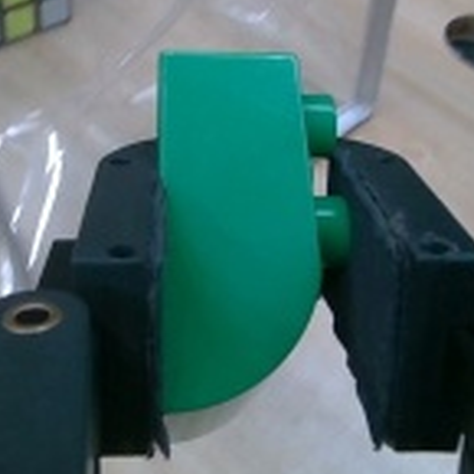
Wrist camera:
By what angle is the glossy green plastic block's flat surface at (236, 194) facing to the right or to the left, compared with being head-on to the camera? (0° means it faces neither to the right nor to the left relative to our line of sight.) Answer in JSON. {"direction": "right", "degrees": 7}
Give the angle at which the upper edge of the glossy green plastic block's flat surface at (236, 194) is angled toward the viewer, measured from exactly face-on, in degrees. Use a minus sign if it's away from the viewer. -26
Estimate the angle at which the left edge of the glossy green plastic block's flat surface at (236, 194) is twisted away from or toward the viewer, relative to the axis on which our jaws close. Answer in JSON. {"direction": "toward", "degrees": 3}
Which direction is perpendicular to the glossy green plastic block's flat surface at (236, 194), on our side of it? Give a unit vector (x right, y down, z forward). (0.12, -0.38, -0.92)
